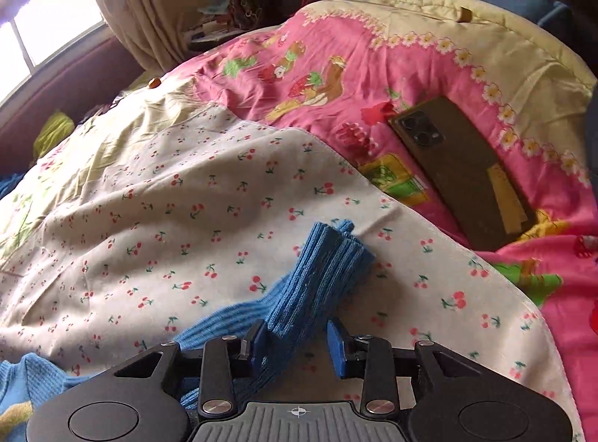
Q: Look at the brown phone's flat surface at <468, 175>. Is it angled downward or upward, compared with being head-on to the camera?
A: up
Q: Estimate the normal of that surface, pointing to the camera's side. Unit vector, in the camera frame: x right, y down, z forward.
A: [-0.29, -0.27, -0.92]
